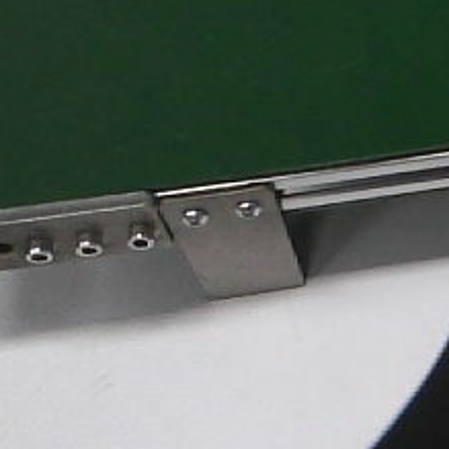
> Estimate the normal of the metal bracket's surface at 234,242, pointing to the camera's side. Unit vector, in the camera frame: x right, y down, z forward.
x=0.03, y=0.87, z=-0.50
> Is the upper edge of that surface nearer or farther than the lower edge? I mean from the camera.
nearer
